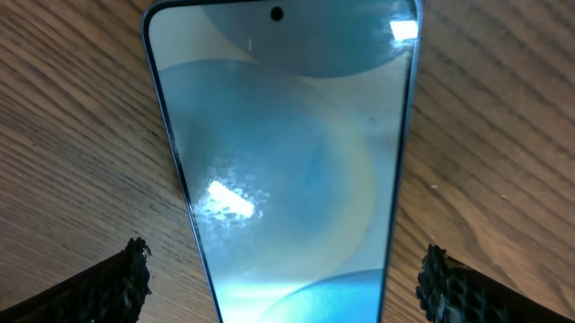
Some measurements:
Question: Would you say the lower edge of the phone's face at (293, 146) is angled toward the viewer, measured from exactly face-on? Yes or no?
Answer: no

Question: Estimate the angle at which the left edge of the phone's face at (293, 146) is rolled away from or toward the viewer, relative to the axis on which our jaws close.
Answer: 1 degree away

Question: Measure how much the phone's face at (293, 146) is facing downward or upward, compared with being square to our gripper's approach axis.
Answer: 1 degree down

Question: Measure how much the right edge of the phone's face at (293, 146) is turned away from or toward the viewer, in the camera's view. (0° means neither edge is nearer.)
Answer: 0 degrees

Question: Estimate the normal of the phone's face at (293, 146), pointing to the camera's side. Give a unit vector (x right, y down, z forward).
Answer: (-0.02, 0.45, -0.89)

